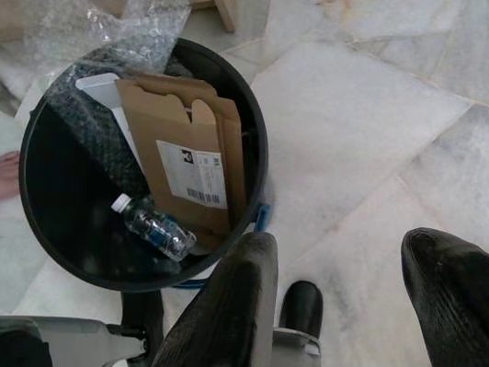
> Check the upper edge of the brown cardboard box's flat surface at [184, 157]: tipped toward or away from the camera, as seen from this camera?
toward the camera
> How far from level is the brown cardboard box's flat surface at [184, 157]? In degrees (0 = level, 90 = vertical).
50 degrees
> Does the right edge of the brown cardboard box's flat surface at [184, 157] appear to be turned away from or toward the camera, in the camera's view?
toward the camera
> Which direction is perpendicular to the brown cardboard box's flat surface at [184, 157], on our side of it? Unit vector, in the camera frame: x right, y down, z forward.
(-0.39, 0.61, -0.69)
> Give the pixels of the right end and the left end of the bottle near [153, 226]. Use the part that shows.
[188, 253] and [117, 198]
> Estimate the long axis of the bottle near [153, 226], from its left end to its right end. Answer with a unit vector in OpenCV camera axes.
(0.77, 0.54, -0.33)
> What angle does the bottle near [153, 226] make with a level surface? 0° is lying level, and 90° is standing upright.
5 degrees
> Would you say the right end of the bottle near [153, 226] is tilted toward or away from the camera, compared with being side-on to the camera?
toward the camera
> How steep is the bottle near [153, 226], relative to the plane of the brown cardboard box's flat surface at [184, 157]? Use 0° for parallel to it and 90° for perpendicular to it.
15 degrees
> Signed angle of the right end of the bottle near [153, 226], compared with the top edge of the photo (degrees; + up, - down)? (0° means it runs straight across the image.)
-38
